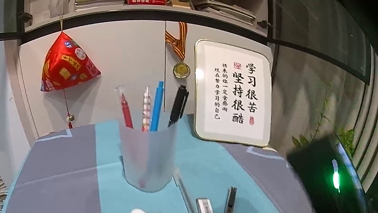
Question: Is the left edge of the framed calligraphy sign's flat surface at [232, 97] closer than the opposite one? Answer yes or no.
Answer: Yes

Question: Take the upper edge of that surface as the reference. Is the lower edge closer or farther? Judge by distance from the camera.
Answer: Closer

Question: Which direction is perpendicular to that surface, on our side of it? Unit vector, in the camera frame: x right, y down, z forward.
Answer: [0.14, -0.13, -0.98]

